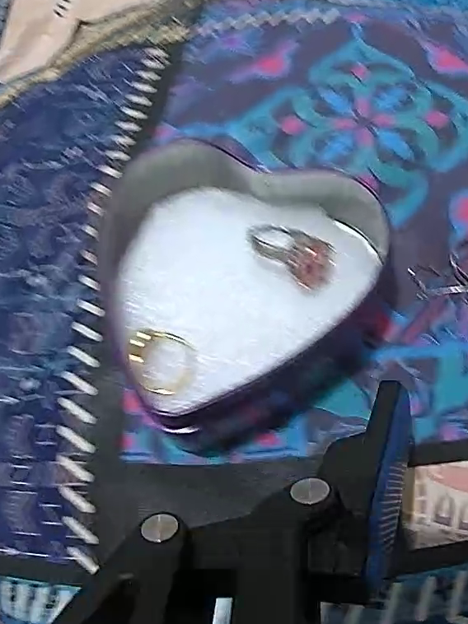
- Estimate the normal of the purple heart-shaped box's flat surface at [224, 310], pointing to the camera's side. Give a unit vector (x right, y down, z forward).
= [-0.24, -0.54, -0.81]
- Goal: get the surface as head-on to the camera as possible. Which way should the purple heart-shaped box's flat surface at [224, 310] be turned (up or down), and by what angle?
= turn it 34° down
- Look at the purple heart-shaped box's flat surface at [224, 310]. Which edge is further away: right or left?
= the left edge
